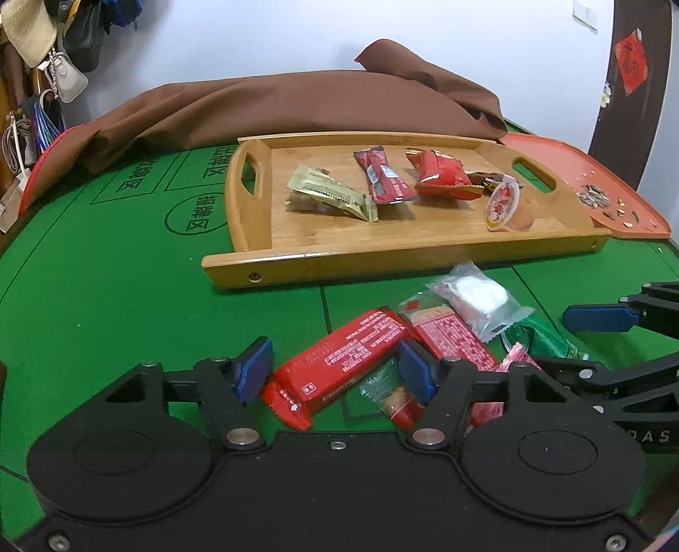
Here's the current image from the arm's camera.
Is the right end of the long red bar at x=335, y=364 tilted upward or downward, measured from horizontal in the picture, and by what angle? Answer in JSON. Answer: {"direction": "up", "degrees": 37}
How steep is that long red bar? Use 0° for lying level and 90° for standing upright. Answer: 2°
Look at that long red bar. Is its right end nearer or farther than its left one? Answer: farther
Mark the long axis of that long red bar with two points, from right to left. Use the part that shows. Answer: x=397, y=314 and x=271, y=410
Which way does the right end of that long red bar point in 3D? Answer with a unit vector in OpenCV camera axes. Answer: (0.74, -0.47, 0.48)
